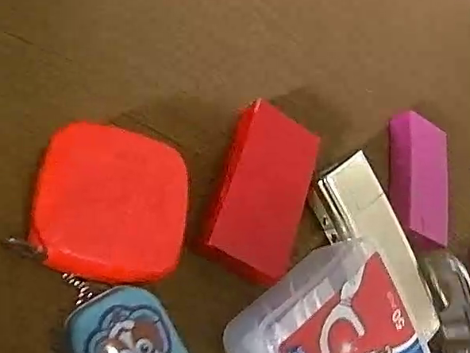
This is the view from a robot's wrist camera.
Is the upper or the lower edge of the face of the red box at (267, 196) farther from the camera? Upper
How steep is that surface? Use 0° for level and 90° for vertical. 1°
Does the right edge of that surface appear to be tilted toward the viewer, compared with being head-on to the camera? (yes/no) No
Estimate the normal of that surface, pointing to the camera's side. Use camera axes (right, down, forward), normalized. x=0.47, y=-0.26, z=-0.84
